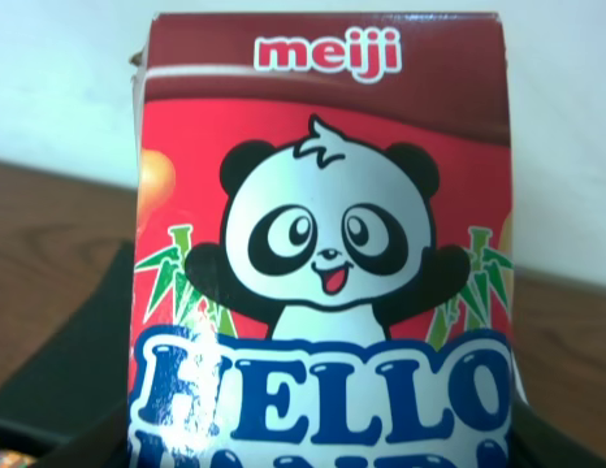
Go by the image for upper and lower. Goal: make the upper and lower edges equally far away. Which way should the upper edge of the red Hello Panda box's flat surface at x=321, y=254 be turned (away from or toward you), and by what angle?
turn it toward me by 3°

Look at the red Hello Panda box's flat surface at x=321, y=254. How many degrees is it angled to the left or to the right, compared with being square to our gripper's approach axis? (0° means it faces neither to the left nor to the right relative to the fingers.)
0°

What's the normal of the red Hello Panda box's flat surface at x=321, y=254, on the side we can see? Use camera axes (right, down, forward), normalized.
x=-0.03, y=-0.10, z=-0.99

